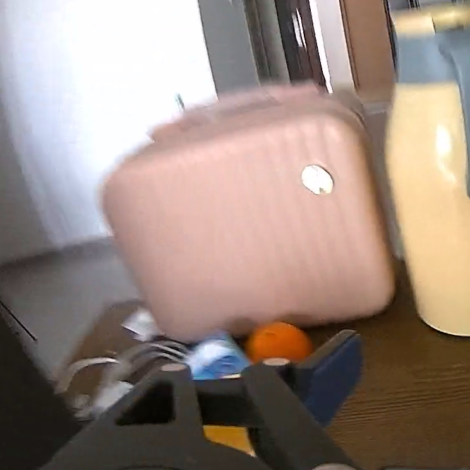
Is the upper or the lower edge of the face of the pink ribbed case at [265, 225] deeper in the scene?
The lower edge.
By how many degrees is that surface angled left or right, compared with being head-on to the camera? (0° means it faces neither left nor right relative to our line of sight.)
12° left.
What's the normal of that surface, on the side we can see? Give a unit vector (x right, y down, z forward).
x=-0.25, y=0.46, z=-0.86
